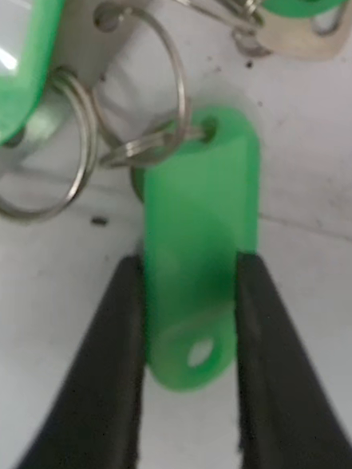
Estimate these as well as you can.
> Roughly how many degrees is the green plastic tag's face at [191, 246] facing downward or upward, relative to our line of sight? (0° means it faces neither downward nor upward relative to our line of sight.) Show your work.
Normal (right, down, forward): (0.18, 0.48, -0.86)
Result: Downward by 31°
